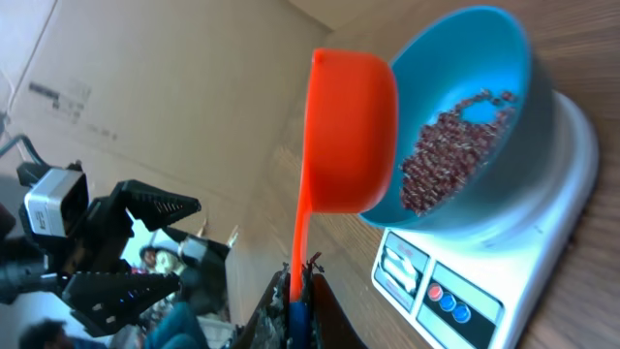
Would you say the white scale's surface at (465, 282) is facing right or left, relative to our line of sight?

Left.

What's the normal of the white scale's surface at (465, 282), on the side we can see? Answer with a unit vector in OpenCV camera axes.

x=-0.90, y=-0.26, z=-0.36

